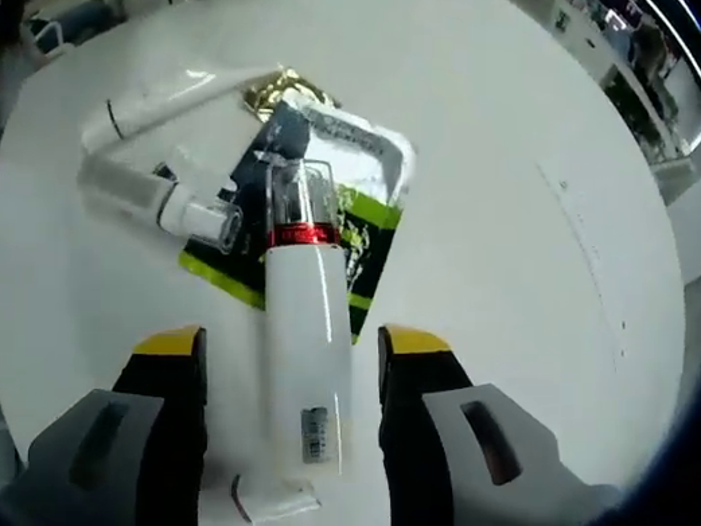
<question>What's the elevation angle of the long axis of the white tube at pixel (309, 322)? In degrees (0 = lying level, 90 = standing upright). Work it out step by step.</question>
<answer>Ends: upper (301, 161); lower (313, 479)
Axis, lower to upper (right, down, forward): (-0.09, -0.97, 0.20)
Up: (0.20, -0.25, -0.95)
Result: 2 degrees</answer>
